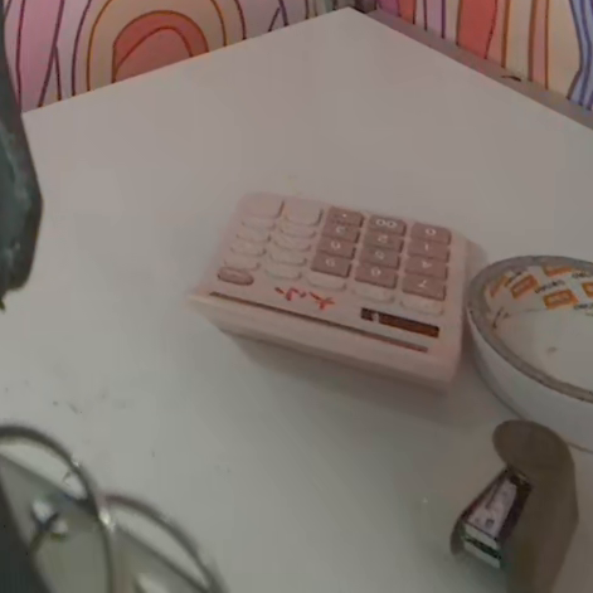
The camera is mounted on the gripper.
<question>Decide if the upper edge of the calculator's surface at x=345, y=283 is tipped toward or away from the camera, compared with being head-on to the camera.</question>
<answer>Away</answer>
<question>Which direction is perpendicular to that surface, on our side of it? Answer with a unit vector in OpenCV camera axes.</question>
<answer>[0.02, -0.83, -0.56]</answer>
